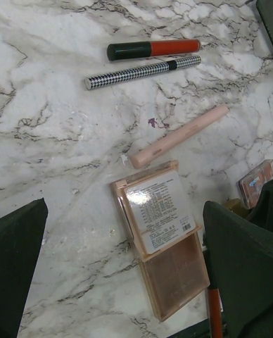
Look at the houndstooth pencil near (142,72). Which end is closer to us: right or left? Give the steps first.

Ends: right (201,59); left (85,84)
Axis, left to right (right, down, forward): (0.80, -0.34, 0.50)
Result: left

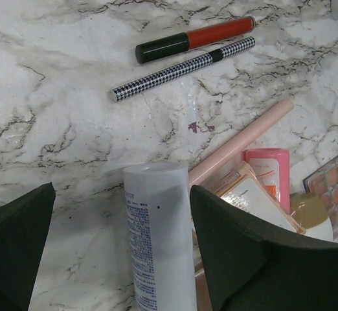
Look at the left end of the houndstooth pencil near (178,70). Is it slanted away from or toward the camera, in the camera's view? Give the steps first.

Ends: left (112,97); right (254,40)
Axis, right to left (right, down, forward): (-0.83, 0.42, -0.38)
Result: toward

